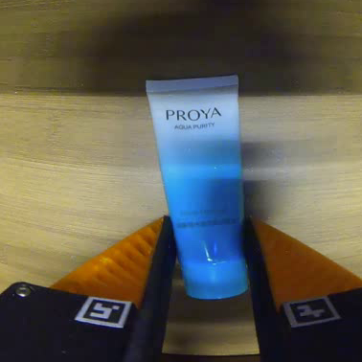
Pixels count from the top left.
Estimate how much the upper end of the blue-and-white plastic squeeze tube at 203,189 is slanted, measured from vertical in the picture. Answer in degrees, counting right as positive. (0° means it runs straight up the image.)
-4
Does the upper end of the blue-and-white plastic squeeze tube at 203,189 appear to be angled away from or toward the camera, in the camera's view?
Toward
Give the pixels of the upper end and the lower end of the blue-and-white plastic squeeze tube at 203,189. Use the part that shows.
196,77 and 211,300
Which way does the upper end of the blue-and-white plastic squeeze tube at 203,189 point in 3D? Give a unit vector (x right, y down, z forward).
[-0.07, -0.93, -0.37]
